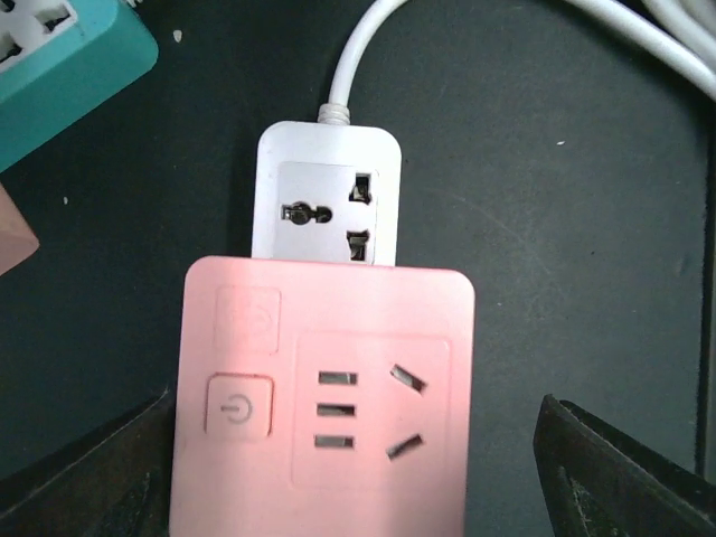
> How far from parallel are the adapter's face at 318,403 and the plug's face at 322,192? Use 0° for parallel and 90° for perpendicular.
3 degrees
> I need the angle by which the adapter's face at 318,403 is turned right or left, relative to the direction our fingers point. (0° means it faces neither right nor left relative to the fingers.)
right by 4 degrees
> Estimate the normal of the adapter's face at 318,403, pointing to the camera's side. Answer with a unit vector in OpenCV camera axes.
[0.05, -0.05, -1.00]
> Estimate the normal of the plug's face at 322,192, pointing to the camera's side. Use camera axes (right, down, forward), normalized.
[0.06, 0.01, -1.00]
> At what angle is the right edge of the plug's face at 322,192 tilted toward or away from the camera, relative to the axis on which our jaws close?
away by 5 degrees
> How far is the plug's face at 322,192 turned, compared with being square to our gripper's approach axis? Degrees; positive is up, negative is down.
25
